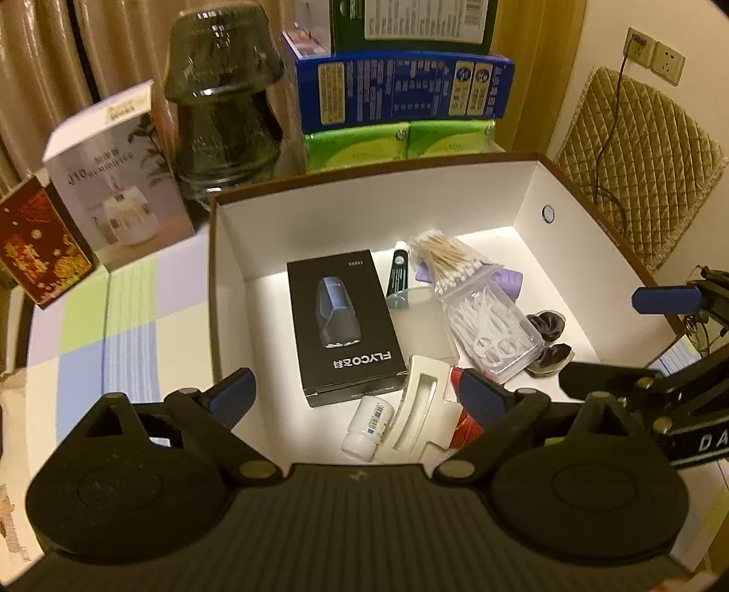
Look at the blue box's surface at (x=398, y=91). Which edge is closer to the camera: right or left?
Left.
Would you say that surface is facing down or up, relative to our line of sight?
Down.
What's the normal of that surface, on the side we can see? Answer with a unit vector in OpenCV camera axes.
x=0.29, y=0.78, z=-0.55
